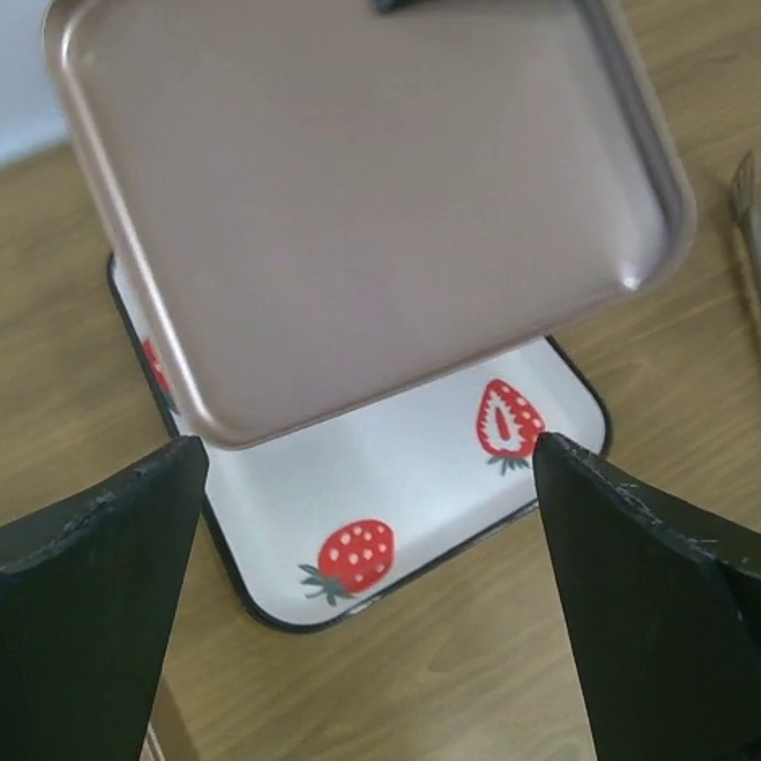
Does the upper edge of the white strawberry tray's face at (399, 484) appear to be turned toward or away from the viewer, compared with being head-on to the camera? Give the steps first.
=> Normal (right, down, forward): (-0.05, -0.47, -0.88)
Result: away from the viewer
